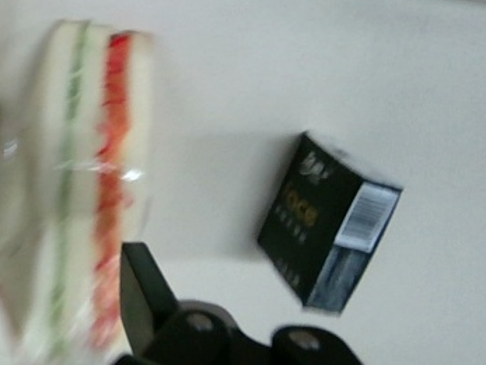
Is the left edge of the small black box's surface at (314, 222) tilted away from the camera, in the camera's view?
yes
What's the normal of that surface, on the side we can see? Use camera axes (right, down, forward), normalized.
(-0.81, -0.13, -0.57)
